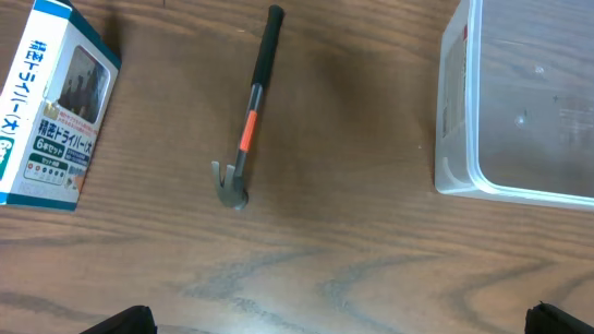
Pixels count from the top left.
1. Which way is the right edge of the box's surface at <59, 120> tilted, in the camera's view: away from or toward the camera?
away from the camera
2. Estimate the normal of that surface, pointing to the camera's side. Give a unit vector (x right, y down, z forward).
x=0.98, y=0.22, z=0.01
